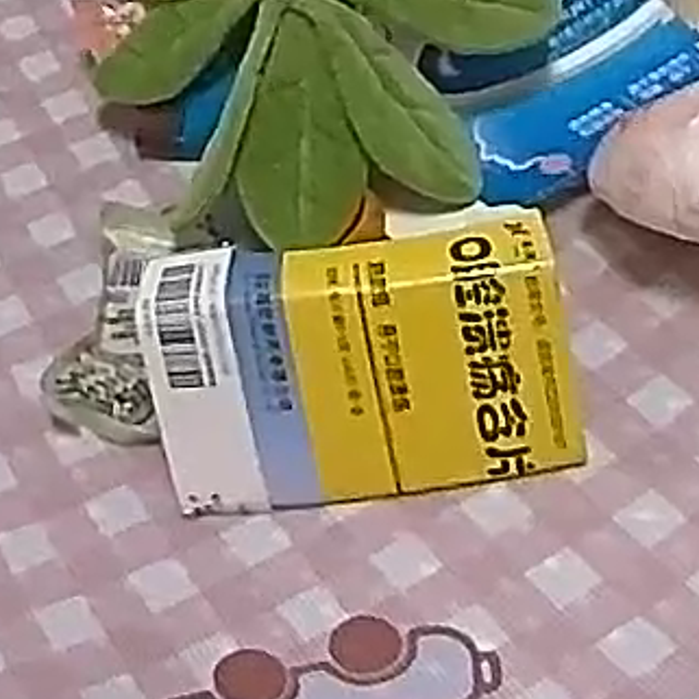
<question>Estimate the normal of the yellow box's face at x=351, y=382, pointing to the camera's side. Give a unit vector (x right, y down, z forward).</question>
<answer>[-0.02, 0.37, -0.93]</answer>
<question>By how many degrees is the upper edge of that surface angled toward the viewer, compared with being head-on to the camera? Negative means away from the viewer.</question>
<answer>23</answer>
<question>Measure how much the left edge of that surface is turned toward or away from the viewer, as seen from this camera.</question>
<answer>Away by 1 deg.</answer>
